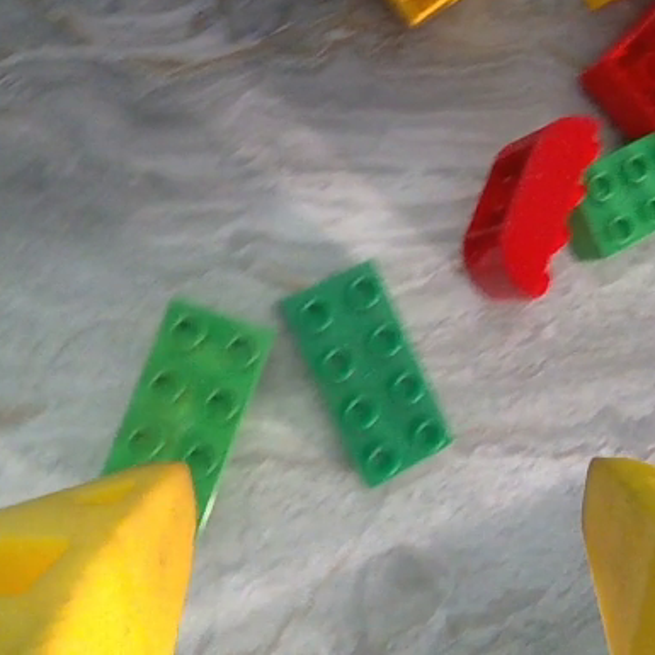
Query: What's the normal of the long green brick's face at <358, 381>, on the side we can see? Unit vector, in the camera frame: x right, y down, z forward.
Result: (0.14, 0.02, -0.99)
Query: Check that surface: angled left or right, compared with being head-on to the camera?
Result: right
